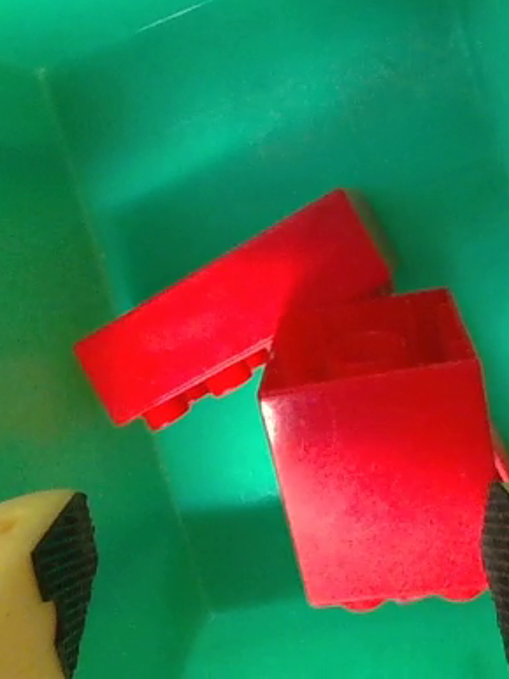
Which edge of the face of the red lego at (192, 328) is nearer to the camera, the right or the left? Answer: right
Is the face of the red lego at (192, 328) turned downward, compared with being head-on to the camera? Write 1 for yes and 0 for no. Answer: 1
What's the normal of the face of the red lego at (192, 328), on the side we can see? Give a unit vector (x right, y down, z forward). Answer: x=-0.25, y=0.20, z=-0.95
